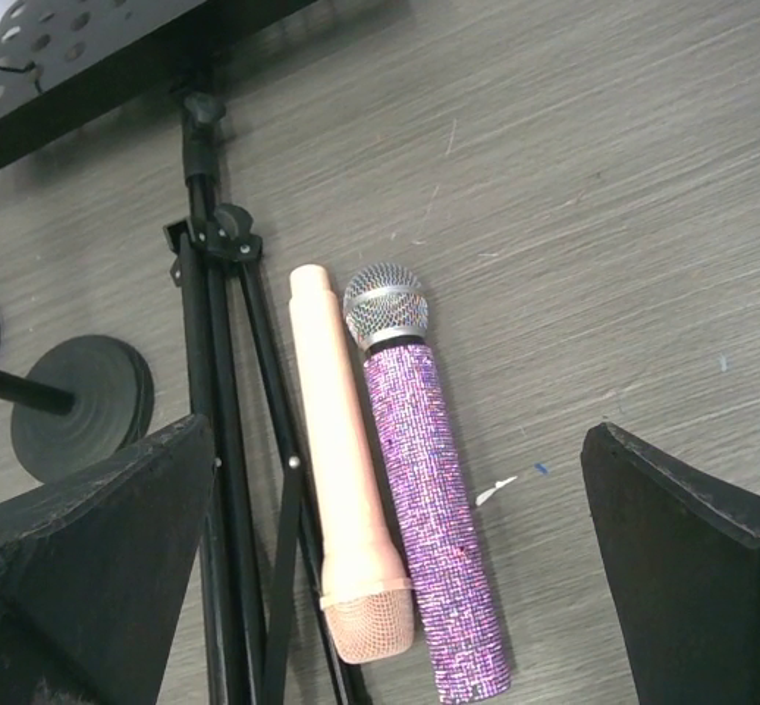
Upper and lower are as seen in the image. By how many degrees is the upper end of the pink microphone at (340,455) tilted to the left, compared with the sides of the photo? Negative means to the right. 11
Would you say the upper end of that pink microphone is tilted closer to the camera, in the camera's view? No
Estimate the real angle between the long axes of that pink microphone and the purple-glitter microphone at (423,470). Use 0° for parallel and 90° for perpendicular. 9 degrees
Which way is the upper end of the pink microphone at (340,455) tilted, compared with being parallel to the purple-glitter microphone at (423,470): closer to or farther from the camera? Farther from the camera
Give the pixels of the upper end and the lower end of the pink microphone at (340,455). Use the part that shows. (306,265) and (378,658)
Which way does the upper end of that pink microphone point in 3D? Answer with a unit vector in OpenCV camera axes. (-0.20, -0.86, 0.46)
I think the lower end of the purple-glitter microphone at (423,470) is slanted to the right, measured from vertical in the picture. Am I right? Yes
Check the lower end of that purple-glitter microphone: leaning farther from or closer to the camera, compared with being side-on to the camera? Closer to the camera
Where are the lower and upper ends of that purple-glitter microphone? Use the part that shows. (473,701) and (379,263)
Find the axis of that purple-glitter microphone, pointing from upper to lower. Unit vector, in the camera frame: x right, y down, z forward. (0.19, 0.93, -0.32)
